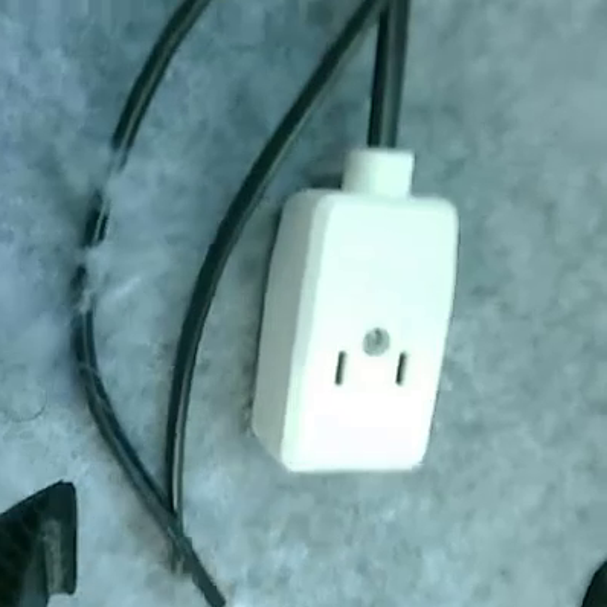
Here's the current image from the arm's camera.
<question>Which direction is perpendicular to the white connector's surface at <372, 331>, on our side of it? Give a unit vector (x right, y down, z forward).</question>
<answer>[0.39, 0.17, -0.91]</answer>
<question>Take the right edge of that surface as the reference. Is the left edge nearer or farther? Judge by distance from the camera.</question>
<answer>Nearer.</answer>
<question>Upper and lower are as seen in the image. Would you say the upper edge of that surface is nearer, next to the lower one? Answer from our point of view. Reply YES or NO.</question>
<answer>YES</answer>
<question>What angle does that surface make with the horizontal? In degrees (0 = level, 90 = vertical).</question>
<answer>1°.</answer>
